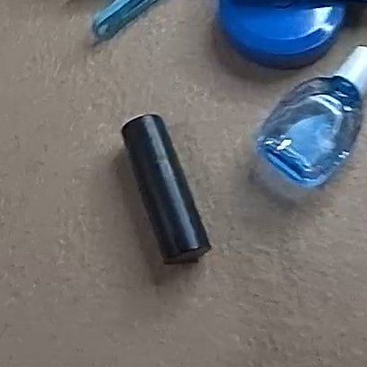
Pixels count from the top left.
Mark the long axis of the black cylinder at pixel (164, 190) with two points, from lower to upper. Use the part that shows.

(188, 263) and (140, 117)

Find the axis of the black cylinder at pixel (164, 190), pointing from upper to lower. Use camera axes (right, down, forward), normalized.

x=0.31, y=0.91, z=-0.27

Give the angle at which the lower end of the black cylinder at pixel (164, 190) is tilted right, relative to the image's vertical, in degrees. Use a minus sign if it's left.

18

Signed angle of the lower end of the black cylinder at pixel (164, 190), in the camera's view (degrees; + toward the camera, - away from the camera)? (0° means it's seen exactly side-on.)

16

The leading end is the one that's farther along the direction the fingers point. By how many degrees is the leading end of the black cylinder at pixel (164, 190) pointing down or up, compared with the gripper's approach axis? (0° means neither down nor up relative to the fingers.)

42° up

